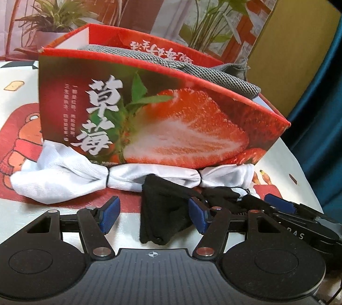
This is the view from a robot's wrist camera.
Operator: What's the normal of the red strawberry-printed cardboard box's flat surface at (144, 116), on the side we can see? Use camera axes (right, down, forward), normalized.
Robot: [0.21, 0.72, -0.66]
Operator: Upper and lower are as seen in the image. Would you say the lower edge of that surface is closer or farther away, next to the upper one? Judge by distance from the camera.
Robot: Farther away
